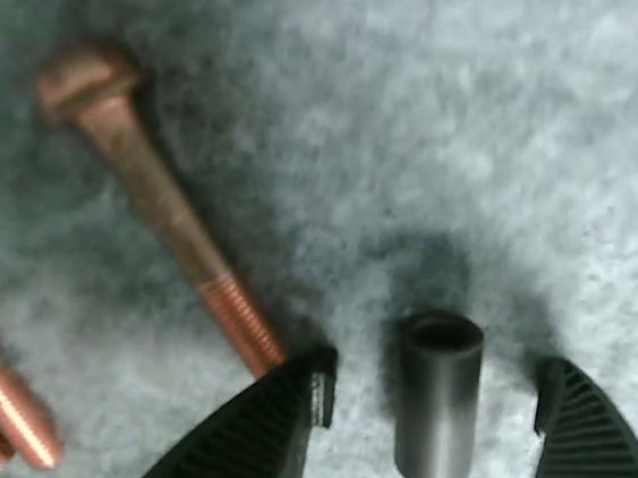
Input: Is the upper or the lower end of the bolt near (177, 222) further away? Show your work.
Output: Ends: upper (66, 49); lower (272, 368)
Axis, lower to upper (right, down, forward): [-0.44, -0.84, -0.30]
Result: lower
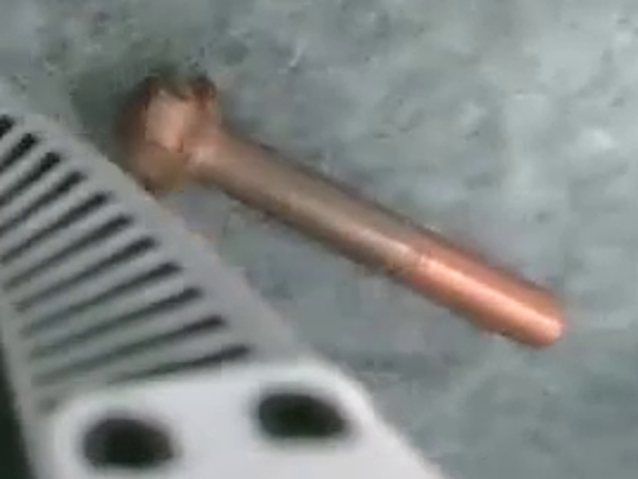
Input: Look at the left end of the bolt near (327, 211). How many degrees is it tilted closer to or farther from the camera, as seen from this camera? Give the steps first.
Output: Ends: left (128, 107); right (562, 332)
Axis, right to left (right, down, forward): [-0.83, -0.41, -0.39]
Result: 23° closer
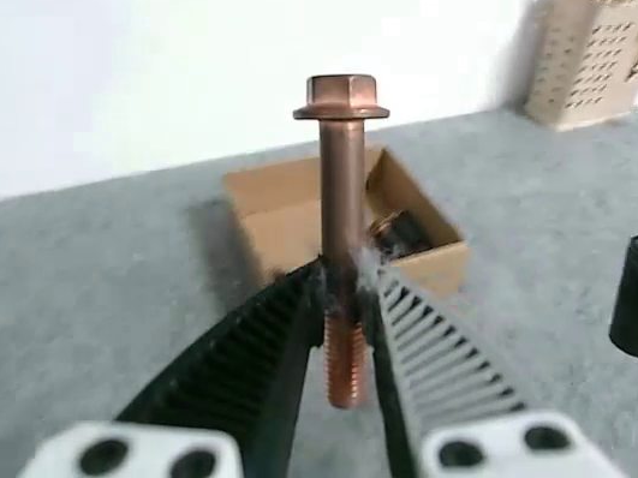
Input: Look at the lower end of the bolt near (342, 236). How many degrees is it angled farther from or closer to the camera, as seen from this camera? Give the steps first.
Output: Ends: lower (344, 407); upper (340, 75)
Axis, upper to lower (right, down, forward): [0.02, 0.98, 0.20]
Result: 12° farther
